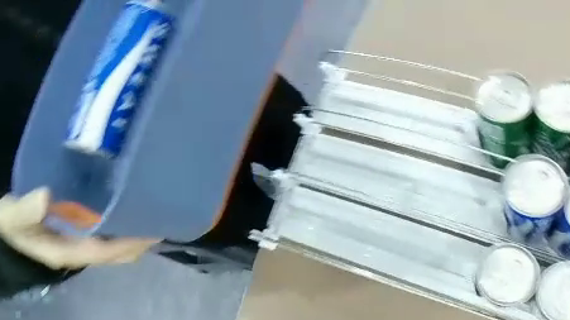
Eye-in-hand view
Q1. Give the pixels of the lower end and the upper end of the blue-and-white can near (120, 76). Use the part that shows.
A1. (91, 154) and (157, 1)

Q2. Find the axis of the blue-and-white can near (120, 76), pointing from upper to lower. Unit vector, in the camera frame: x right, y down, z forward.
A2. [-0.32, 0.94, -0.14]

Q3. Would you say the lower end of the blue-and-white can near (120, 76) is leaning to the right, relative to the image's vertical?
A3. nope

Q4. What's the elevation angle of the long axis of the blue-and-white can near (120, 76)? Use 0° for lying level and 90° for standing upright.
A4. 2°

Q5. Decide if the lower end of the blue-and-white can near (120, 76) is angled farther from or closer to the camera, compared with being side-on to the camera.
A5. closer

